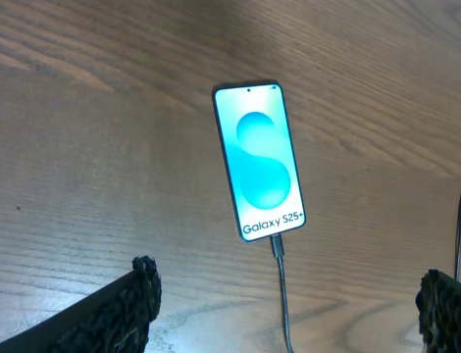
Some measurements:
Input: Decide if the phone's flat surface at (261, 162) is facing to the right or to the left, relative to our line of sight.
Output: right
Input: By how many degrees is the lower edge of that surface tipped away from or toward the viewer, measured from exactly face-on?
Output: toward by 3 deg
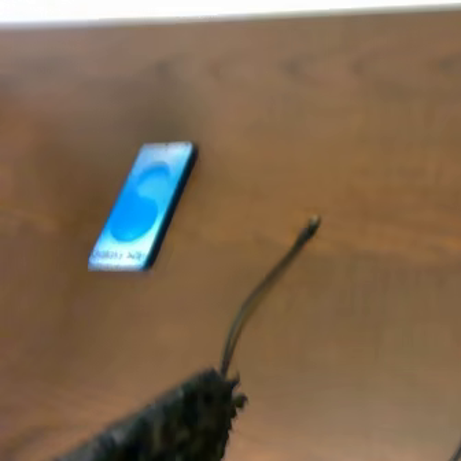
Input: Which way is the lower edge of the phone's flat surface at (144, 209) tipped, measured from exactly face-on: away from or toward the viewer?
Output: toward
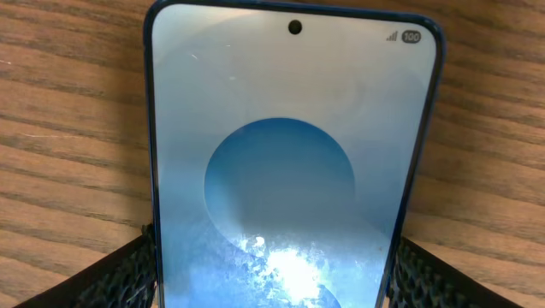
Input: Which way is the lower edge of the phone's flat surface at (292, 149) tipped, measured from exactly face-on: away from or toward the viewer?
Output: away
